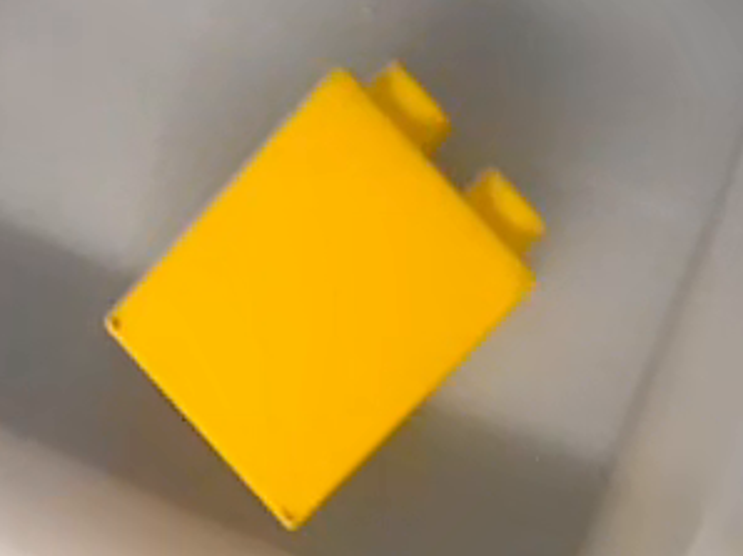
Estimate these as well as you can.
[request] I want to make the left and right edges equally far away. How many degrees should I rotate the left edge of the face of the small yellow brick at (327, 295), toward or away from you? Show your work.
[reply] Normal (right, down, forward): (-0.08, 0.02, -1.00)
Result: turn it 6 deg toward me
